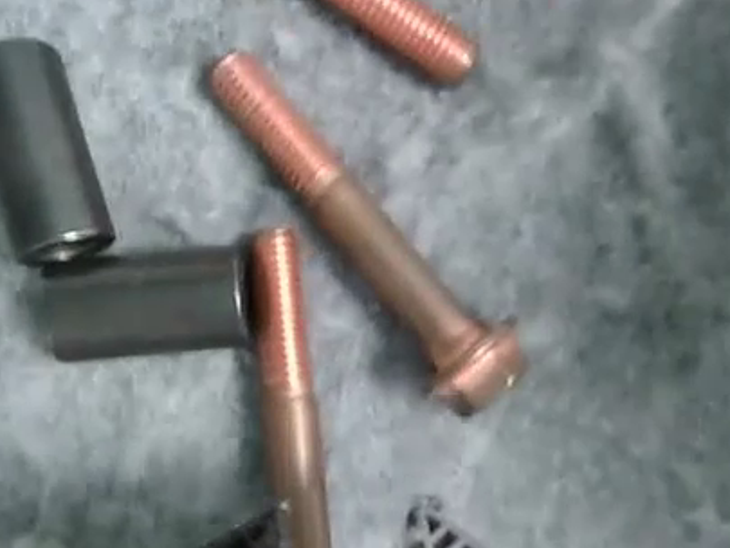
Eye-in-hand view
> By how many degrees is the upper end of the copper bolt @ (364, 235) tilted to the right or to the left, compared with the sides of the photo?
40° left
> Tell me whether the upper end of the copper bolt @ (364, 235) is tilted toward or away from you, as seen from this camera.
Away
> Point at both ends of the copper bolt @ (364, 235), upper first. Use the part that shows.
(219, 61) and (498, 396)
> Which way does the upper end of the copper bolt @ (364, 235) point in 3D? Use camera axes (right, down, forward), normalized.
[-0.64, -0.76, 0.14]
